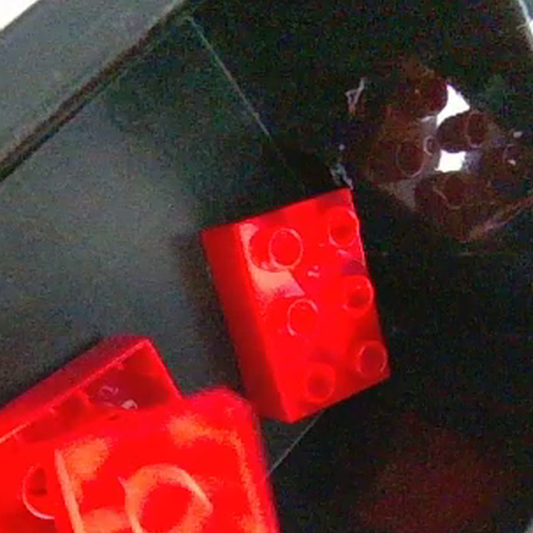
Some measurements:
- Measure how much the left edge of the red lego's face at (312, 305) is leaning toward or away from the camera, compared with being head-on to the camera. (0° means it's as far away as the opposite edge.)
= toward by 30 degrees
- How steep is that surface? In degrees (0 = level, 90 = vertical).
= 4 degrees
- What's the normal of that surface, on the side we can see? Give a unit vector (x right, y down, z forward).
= x=0.45, y=-0.02, z=-0.89
